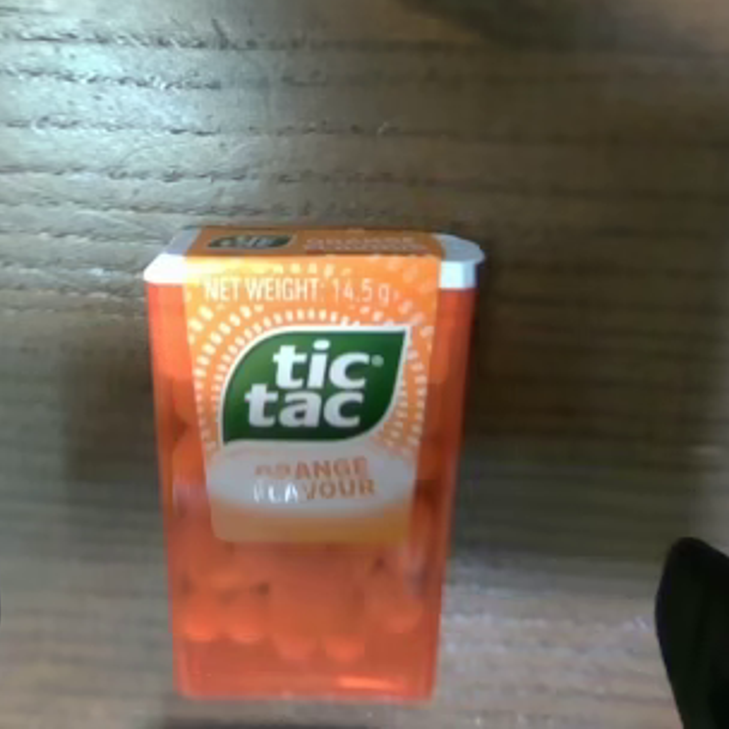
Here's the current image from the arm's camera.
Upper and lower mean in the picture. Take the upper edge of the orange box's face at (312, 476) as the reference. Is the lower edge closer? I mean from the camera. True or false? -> False.
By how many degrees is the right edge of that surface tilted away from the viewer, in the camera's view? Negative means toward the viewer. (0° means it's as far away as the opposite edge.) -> 0
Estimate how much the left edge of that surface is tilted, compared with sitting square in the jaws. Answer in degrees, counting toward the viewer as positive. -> 3
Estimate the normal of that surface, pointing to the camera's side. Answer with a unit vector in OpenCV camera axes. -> x=0.06, y=0.36, z=-0.93
